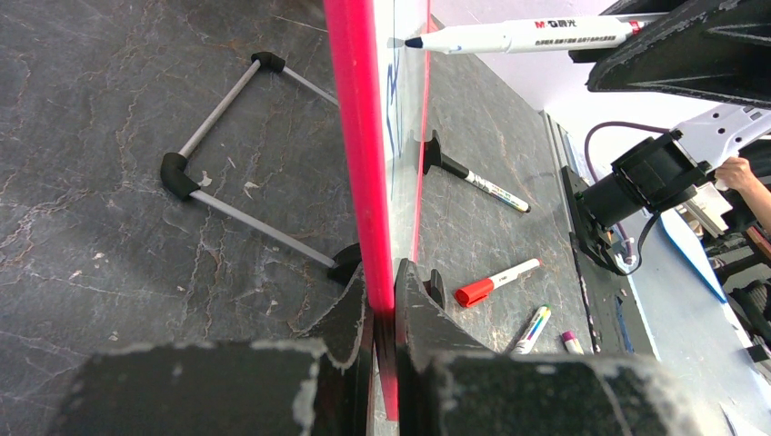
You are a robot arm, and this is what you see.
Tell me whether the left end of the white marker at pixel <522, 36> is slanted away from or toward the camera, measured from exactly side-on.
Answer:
toward
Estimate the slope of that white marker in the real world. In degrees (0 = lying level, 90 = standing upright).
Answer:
34 degrees
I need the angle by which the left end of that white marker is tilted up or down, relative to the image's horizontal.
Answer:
4 degrees down
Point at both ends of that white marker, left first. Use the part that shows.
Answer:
<405, 44> and <662, 28>
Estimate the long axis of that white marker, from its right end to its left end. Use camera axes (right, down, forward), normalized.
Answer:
x=-0.98, y=0.14, z=-0.14
